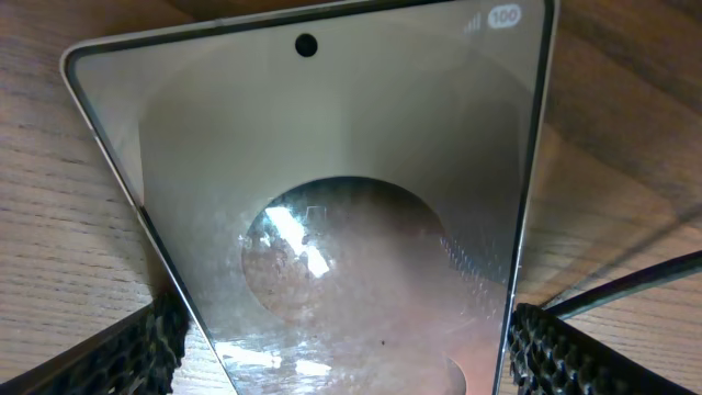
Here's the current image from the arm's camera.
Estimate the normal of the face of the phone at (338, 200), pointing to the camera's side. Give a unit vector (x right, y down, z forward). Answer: x=0.06, y=0.52, z=-0.85
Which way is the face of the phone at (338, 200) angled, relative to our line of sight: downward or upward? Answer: Down
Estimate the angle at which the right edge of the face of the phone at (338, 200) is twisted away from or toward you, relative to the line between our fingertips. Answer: Away by 4 degrees
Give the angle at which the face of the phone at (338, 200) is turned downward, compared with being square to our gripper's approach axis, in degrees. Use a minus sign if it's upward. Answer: 5
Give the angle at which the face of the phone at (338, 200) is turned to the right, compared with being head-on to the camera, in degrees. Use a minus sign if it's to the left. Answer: 2
